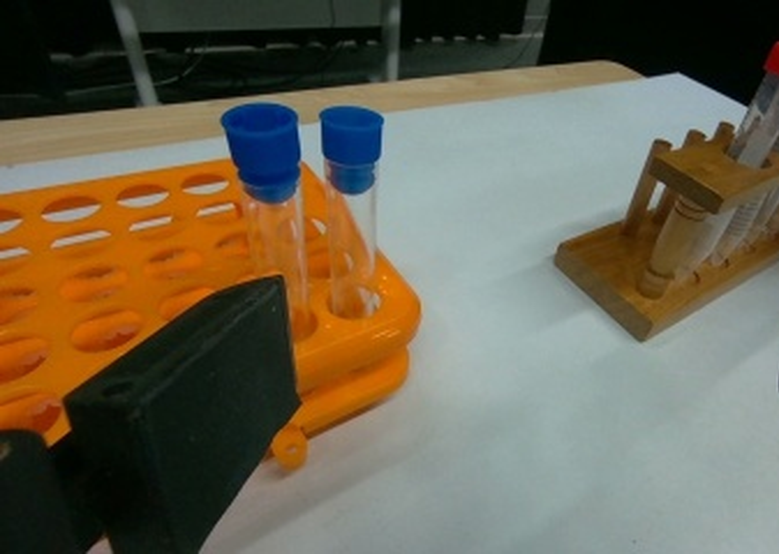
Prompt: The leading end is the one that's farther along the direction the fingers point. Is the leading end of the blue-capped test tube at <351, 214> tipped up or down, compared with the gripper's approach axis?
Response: down

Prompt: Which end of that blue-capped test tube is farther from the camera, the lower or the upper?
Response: lower

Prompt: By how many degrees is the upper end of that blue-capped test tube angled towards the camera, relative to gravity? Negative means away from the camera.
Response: -1

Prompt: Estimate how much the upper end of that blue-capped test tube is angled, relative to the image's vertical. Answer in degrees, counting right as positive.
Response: -2

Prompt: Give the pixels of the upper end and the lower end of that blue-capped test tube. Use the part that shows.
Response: <348, 106> and <354, 317>

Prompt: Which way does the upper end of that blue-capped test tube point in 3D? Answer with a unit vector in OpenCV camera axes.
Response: x=0.02, y=-0.74, z=-0.67

